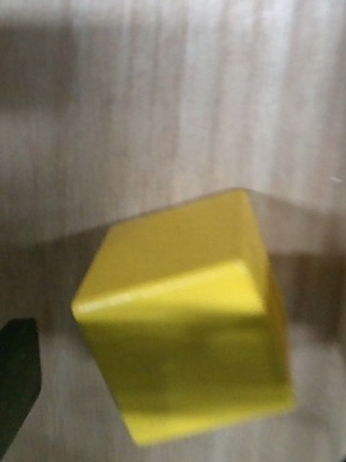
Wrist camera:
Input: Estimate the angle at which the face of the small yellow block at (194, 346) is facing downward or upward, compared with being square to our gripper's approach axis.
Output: Downward by 9 degrees.
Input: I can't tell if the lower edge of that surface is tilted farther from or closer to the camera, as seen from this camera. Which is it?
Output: Farther from the camera.
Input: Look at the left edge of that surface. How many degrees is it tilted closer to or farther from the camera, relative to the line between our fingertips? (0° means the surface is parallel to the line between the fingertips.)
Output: Farther from the camera by 3 degrees.
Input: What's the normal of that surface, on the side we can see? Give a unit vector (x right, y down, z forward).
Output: (-0.14, 0.44, -0.89)
